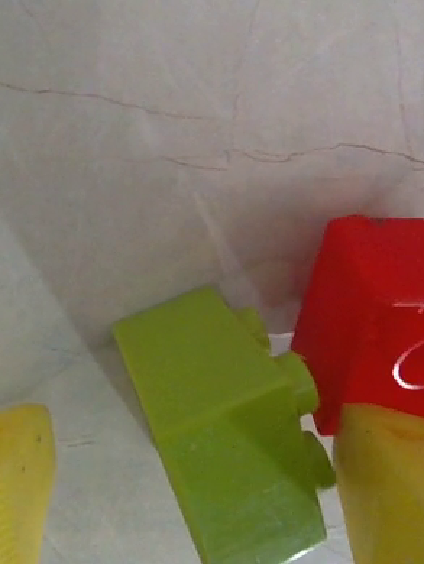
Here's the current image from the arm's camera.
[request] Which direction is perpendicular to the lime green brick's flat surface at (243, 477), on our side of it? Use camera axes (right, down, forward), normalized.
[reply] (0.34, 0.35, -0.88)
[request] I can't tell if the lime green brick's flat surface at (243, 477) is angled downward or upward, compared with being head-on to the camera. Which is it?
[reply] down
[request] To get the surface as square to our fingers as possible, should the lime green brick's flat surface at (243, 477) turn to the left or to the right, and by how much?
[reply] turn it left by 18°
